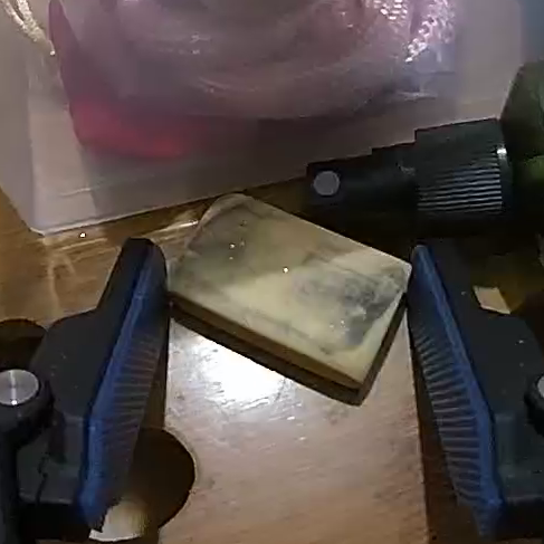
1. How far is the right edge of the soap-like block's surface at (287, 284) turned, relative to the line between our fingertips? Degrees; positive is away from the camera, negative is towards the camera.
-2
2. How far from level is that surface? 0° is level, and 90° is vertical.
5°
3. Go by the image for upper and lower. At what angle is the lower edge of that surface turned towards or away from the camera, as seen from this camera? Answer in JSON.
{"direction": "towards", "degrees": 20}
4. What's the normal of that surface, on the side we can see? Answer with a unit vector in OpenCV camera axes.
x=-0.04, y=-0.35, z=-0.94
